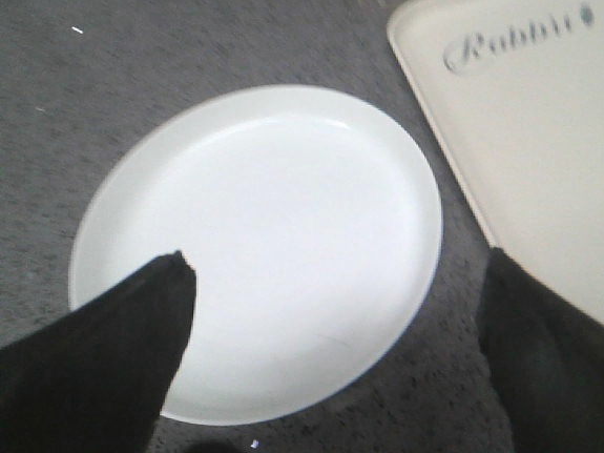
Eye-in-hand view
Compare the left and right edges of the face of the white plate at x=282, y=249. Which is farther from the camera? The left edge
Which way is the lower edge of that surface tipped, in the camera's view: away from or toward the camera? Toward the camera
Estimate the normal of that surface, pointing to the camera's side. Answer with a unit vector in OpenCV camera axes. [-0.22, -0.49, -0.84]
